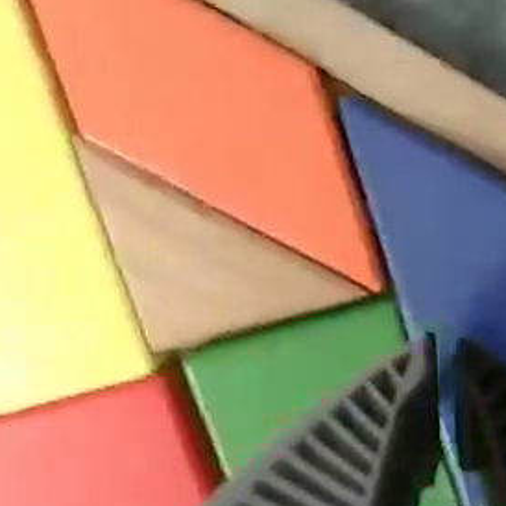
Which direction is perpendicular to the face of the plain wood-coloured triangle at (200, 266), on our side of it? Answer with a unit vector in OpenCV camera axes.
[-0.27, 0.20, -0.94]

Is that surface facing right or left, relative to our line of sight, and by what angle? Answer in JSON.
{"direction": "left", "degrees": 19}

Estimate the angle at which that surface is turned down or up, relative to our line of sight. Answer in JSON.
{"direction": "down", "degrees": 13}

